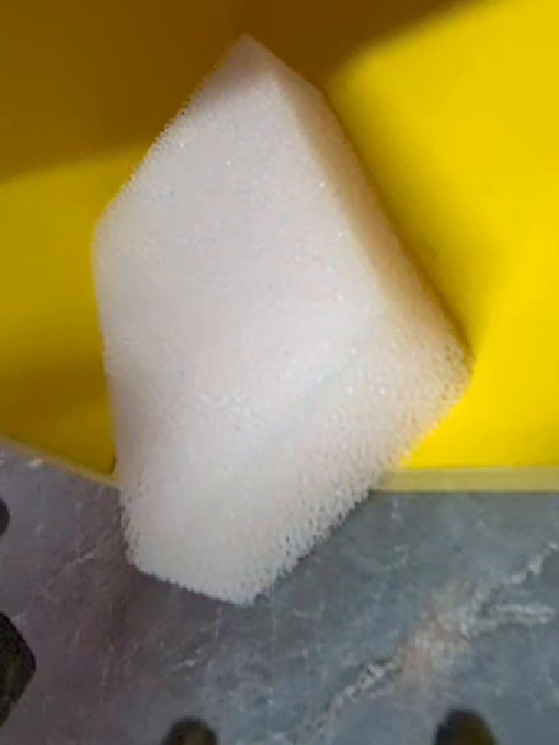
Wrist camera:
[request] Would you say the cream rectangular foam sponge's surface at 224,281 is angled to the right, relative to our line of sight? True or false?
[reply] false
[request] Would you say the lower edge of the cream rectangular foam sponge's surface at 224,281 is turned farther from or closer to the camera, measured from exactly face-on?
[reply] closer
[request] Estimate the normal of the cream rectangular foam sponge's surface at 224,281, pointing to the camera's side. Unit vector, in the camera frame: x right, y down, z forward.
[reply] (-0.69, -0.38, -0.62)
